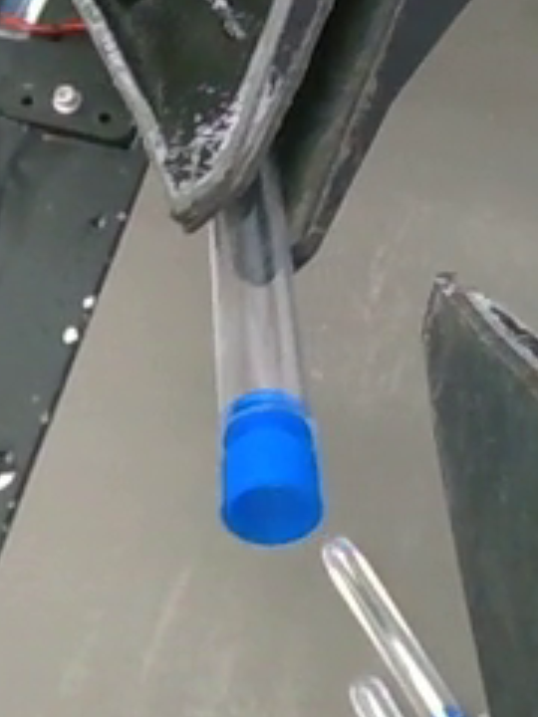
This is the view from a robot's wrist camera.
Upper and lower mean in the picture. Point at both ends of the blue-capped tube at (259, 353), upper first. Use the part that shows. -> (249, 169) and (269, 545)
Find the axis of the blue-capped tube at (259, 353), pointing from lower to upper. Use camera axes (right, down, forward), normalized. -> (-0.04, -0.67, 0.74)
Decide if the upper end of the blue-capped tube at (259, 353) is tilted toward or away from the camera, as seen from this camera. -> Away
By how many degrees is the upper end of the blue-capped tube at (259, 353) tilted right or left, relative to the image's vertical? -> 3° left
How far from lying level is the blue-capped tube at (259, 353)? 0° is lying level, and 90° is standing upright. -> 25°
